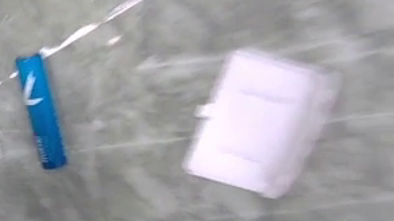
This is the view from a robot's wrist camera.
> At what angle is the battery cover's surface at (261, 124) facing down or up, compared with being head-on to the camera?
17° down
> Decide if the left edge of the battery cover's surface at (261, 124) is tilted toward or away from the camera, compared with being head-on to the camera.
toward the camera
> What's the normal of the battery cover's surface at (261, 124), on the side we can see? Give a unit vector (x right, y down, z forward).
(0.31, 0.25, -0.92)
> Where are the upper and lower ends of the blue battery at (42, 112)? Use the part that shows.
(29, 55) and (55, 168)
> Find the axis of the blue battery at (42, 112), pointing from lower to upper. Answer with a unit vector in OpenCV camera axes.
(-0.13, -0.94, -0.32)
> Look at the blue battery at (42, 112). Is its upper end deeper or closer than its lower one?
closer
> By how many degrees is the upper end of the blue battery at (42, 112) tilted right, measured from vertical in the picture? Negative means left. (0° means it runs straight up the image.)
-13
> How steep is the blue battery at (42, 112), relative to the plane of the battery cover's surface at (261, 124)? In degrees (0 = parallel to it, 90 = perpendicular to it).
1°
